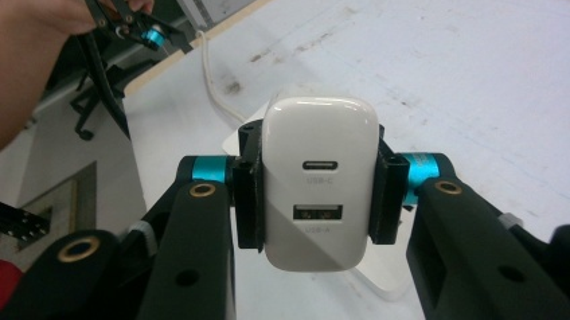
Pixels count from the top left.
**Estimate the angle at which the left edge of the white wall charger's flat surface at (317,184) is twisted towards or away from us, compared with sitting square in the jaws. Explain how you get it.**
Normal (right, down, forward): (-0.02, 0.28, -0.96)
Line between the fingertips: (1.00, 0.01, 0.01)
Result: away from us by 1°

